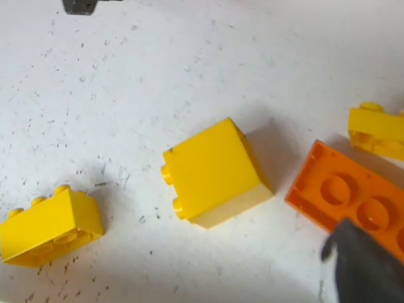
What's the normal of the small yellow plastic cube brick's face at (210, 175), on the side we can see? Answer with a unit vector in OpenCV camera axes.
(-0.29, -0.22, -0.93)

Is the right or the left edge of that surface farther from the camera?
the left edge

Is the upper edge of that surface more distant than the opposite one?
yes

